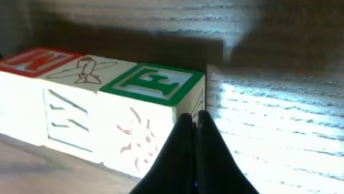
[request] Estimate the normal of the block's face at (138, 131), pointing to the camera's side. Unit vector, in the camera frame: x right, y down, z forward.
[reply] x=-0.42, y=0.36, z=-0.83
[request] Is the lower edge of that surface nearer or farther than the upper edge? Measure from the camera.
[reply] Farther
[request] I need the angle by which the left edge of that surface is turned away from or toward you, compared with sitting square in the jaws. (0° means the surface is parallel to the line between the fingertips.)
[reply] 22° away from me
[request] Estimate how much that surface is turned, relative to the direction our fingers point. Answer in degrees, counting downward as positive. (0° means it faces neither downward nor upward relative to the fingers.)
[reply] -14
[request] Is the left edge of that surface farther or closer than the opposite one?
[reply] Farther
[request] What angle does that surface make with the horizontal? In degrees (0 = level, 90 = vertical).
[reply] 4°
